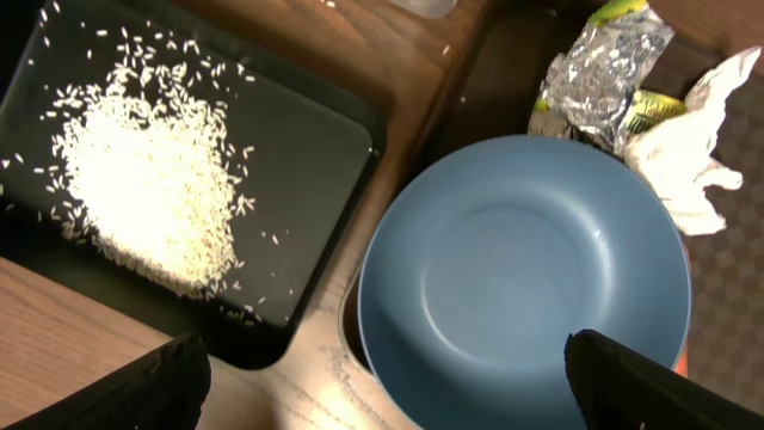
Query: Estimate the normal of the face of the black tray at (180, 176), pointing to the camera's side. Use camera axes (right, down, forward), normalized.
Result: (0.00, 0.07, -1.00)
